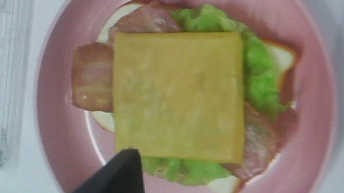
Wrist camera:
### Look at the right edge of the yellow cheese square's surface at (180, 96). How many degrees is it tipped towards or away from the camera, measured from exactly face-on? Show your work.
Normal (right, down, forward): [-0.42, 0.19, -0.89]
Result: 24° towards

